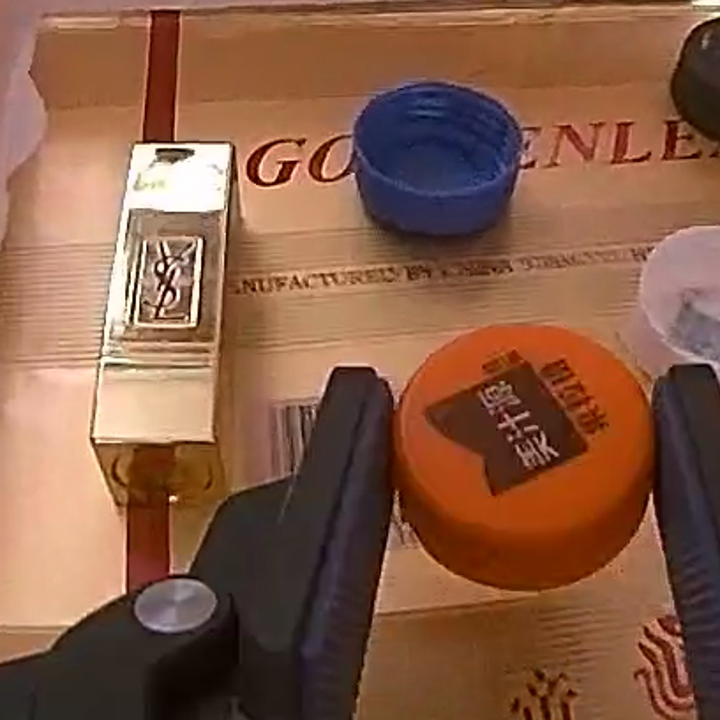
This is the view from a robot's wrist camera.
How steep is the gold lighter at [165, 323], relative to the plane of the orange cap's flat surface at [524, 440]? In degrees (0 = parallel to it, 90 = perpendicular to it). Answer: 2 deg
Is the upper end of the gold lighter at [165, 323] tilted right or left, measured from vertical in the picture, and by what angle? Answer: 5 deg right
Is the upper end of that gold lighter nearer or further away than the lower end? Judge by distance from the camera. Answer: Further away
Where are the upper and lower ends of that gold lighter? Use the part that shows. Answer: [183, 139] and [154, 506]
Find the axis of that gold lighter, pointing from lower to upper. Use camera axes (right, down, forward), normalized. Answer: [-0.04, -0.84, 0.54]
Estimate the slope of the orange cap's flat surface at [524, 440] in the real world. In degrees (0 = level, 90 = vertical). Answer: 8 deg
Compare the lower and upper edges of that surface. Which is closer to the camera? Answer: Lower
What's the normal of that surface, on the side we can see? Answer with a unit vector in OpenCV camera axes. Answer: [-0.11, -0.56, -0.82]
